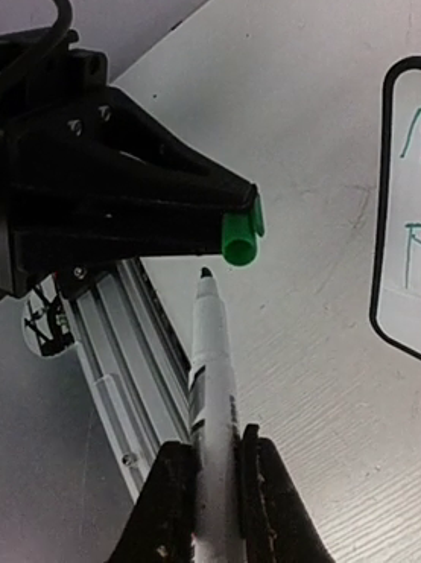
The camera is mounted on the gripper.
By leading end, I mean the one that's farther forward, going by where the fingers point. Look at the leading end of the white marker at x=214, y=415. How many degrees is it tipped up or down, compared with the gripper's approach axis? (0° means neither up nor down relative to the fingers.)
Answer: Up by 2°
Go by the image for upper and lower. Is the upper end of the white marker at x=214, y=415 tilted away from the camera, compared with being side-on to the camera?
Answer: Yes
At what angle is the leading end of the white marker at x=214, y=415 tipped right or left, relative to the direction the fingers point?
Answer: Left by 2°
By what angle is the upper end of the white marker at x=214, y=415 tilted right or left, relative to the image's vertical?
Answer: Left by 2°
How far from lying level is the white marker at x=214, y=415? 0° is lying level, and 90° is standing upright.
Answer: 29°
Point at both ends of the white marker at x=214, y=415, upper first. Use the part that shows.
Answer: x=208, y=268 and x=220, y=562
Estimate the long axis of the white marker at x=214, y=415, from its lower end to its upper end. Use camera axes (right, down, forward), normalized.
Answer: [-0.03, -0.60, 0.80]
